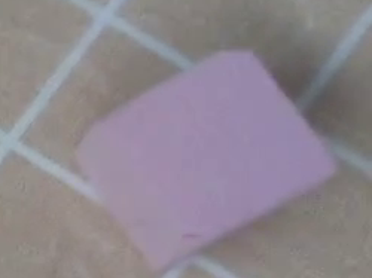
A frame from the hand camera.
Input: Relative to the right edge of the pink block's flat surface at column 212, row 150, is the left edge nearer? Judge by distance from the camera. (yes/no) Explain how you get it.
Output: Normal (right, down, forward): x=0.20, y=-0.27, z=-0.94
Result: yes
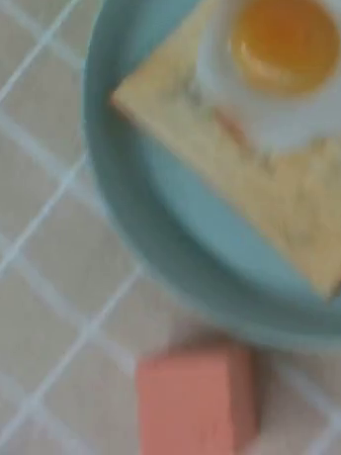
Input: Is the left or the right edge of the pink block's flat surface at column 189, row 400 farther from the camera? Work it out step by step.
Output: Normal (right, down, forward): x=-0.31, y=0.01, z=-0.95
Result: the left edge
